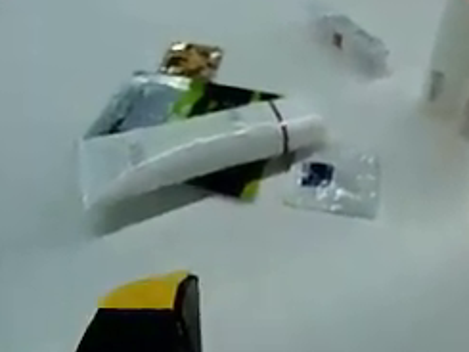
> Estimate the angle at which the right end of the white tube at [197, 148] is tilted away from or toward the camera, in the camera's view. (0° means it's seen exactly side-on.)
away from the camera by 4 degrees
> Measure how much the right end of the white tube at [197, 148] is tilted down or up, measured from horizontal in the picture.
up by 14 degrees
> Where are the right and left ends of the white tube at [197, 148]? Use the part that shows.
[321, 117] and [77, 179]
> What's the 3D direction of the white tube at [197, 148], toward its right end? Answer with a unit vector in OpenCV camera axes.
(0.95, -0.27, 0.13)
